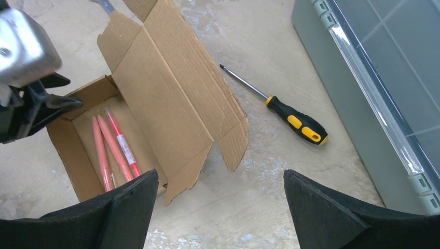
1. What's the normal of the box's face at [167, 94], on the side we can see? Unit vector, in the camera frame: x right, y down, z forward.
[-0.57, 0.09, -0.82]
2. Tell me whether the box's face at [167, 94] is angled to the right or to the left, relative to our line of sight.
left
